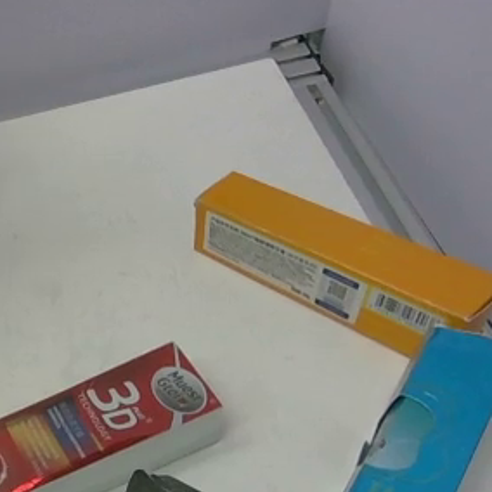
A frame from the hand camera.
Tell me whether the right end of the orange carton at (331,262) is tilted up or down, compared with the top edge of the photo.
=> Down.
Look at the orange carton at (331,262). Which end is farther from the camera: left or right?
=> The left end.
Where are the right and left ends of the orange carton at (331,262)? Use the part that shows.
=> (489,332) and (196,202)
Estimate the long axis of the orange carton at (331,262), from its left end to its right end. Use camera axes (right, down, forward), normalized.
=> x=0.82, y=0.43, z=-0.38
